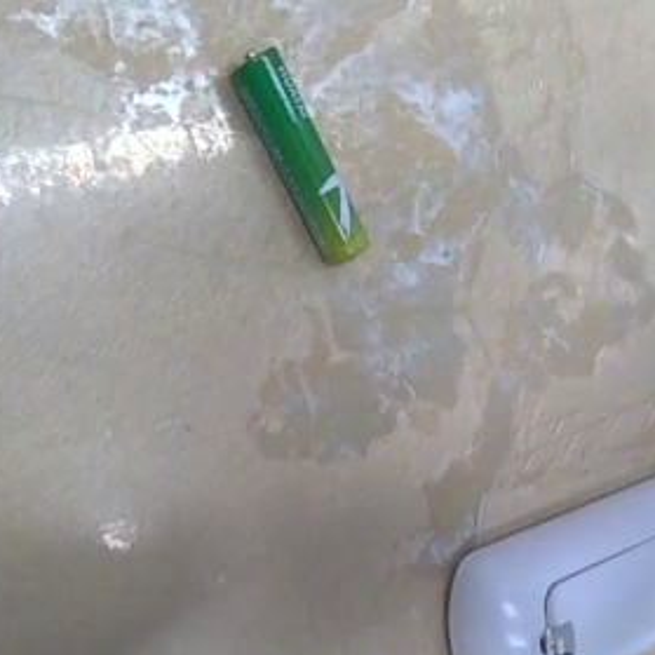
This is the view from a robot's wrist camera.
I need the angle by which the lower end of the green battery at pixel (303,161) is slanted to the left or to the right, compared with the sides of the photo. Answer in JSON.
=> {"direction": "right", "degrees": 25}
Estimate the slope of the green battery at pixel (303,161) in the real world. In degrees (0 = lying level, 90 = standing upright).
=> 0°
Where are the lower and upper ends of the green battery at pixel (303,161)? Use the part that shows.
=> (349,260) and (252,54)
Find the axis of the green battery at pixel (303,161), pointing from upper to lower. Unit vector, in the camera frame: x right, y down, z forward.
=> [0.45, 0.87, 0.22]
